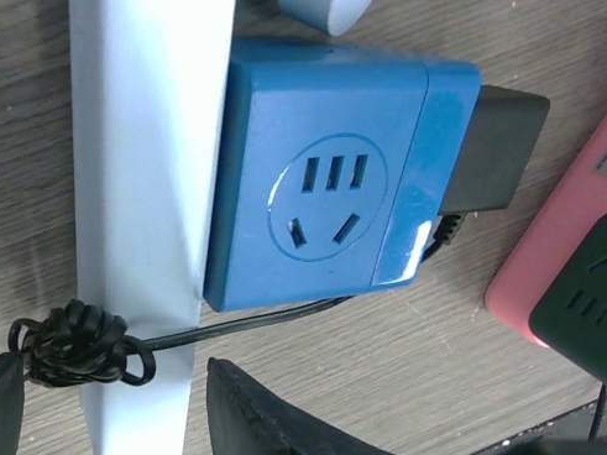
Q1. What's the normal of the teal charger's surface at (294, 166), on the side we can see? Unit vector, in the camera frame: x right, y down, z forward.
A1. (0.50, 0.37, -0.79)

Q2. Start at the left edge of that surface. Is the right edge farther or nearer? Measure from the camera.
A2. farther

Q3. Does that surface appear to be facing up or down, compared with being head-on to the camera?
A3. down

